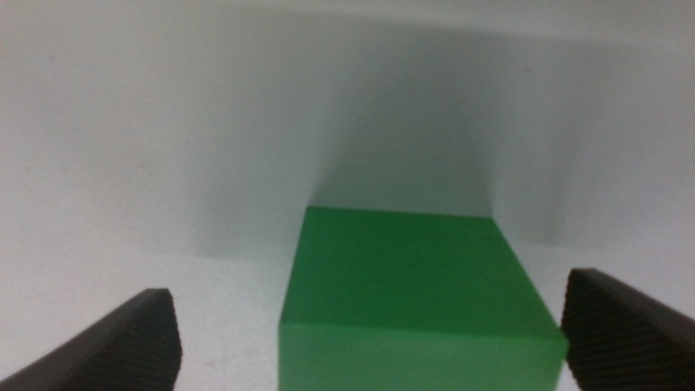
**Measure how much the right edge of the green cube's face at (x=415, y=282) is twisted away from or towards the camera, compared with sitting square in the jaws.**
Away by 6 degrees

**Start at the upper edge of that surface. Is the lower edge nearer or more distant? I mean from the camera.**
Nearer

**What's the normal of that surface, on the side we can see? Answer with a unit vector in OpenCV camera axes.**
x=0.07, y=-0.92, z=-0.39

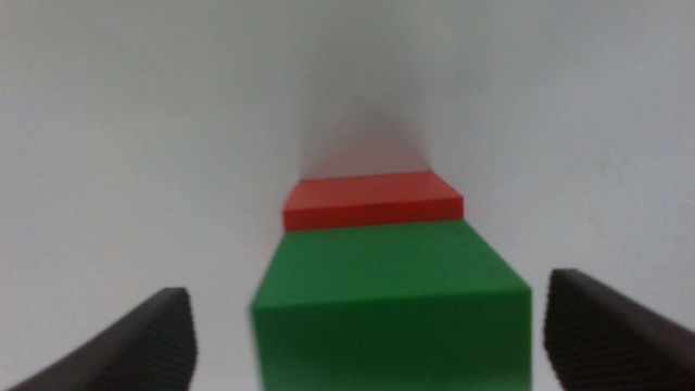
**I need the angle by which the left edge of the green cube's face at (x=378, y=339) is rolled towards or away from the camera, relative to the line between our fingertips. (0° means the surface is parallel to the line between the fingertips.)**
Towards by 2 degrees

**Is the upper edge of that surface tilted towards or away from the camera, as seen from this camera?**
Towards

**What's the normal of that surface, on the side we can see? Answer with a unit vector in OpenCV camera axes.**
x=0.03, y=0.17, z=-0.99

